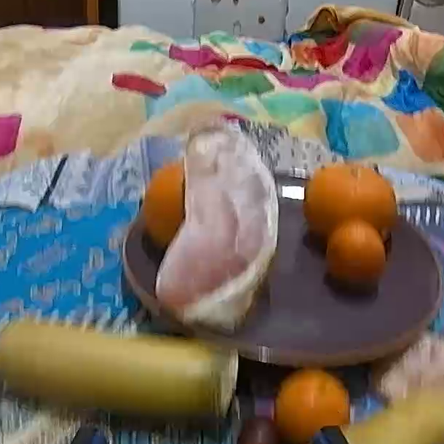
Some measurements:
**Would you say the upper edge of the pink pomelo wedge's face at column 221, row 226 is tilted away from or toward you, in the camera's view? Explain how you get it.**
Normal (right, down, forward): [0.01, -0.34, -0.94]
Result: away from me

